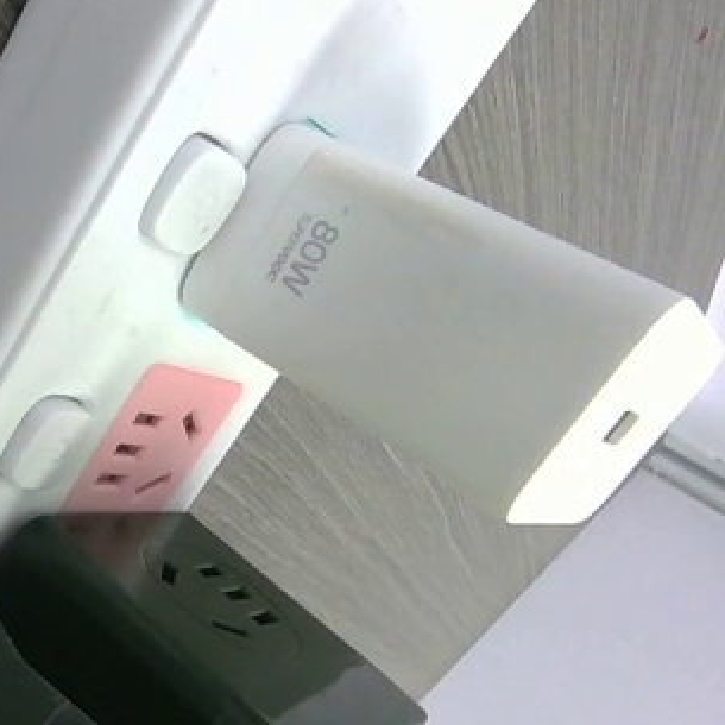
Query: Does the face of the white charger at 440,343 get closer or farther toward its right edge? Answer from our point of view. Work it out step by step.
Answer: Normal (right, down, forward): x=-0.32, y=-0.03, z=-0.95
Result: closer
